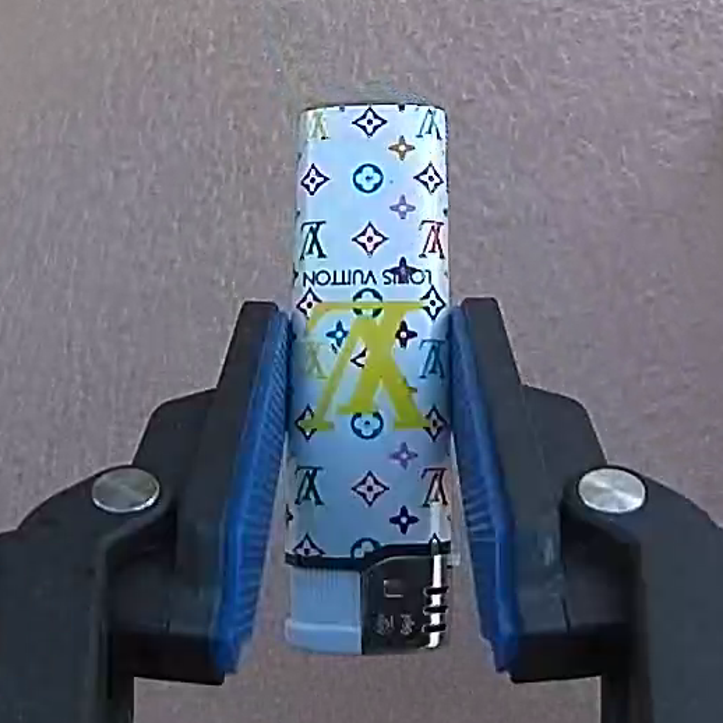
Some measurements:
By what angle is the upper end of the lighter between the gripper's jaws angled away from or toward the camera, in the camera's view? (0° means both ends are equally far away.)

Away by 6 degrees.

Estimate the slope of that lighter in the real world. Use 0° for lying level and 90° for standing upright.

6 degrees.

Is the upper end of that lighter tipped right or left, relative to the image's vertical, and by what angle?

Left by 2 degrees.

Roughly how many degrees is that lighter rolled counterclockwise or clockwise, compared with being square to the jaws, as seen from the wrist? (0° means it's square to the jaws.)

Counterclockwise by 2 degrees.

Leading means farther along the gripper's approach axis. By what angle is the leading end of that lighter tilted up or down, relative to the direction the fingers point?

Up by 52 degrees.

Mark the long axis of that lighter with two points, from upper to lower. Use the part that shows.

(365, 104) and (379, 652)

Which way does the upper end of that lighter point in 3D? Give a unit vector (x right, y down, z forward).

x=-0.02, y=-0.99, z=0.11

